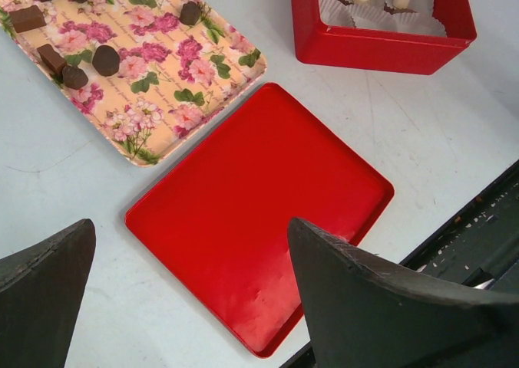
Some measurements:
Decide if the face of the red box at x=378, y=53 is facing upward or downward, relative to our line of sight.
down
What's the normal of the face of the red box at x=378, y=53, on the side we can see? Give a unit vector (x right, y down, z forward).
(0.04, 0.96, -0.28)
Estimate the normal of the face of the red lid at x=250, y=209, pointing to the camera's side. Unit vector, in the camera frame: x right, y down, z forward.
(0.29, -0.28, -0.92)
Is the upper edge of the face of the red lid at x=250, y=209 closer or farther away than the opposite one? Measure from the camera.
farther away
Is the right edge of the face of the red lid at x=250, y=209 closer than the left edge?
no
